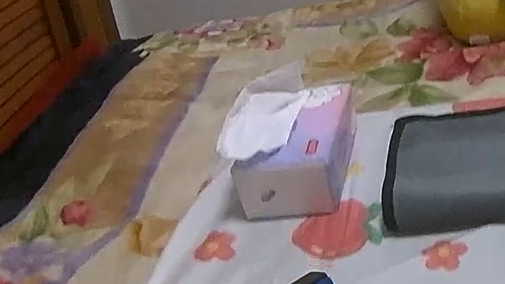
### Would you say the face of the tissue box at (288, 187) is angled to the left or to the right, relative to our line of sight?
to the left

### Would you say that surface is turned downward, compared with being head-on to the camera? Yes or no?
yes

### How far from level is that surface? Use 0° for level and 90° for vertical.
87 deg

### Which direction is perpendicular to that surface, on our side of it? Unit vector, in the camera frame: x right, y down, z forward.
[-0.28, 0.46, -0.84]

